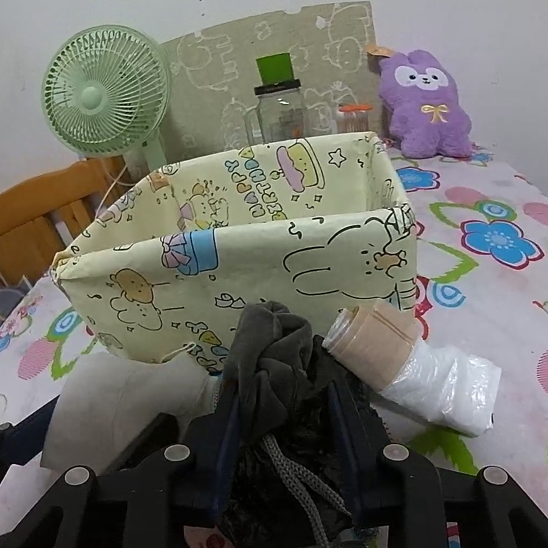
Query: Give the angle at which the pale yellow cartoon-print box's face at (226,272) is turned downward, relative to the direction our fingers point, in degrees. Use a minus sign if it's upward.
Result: 29
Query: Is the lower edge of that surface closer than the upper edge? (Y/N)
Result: N
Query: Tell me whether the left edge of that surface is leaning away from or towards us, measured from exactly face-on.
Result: away from us
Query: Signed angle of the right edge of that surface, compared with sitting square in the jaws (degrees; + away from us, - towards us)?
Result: -6
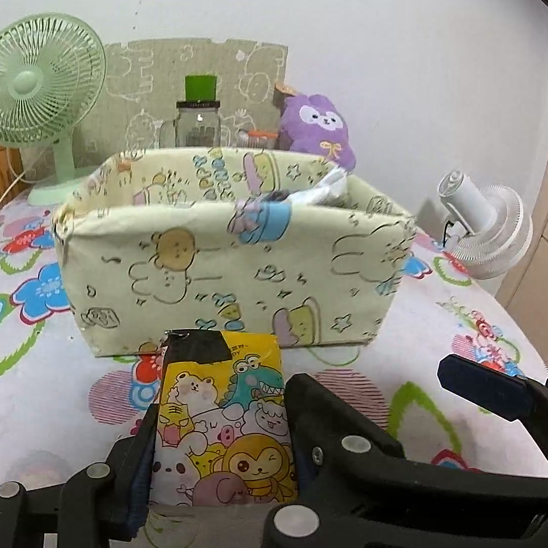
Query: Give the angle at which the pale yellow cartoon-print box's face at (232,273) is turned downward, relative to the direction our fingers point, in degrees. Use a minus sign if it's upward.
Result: 30
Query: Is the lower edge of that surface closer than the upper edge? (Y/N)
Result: N
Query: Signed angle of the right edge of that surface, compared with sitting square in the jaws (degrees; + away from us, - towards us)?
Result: 7
